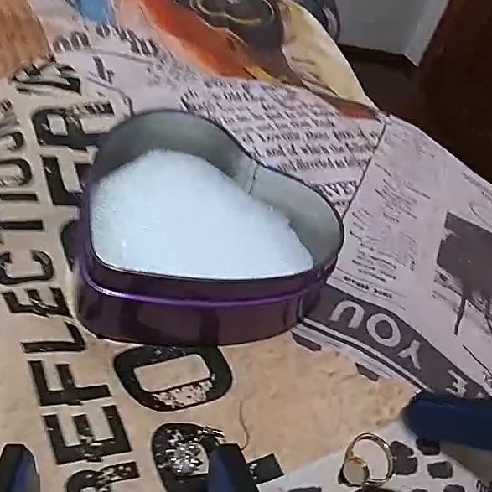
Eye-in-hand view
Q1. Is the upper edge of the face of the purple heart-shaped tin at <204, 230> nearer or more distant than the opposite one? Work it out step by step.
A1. Normal (right, down, forward): (0.31, -0.71, -0.63)
Result: more distant

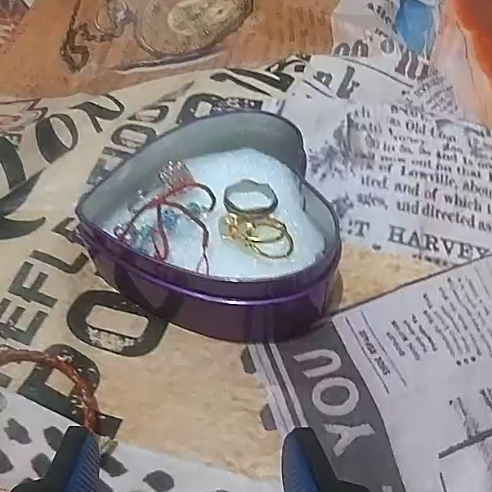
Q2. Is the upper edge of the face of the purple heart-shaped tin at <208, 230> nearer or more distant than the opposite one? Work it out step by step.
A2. Normal (right, down, forward): (0.02, -0.70, -0.72)
Result: more distant

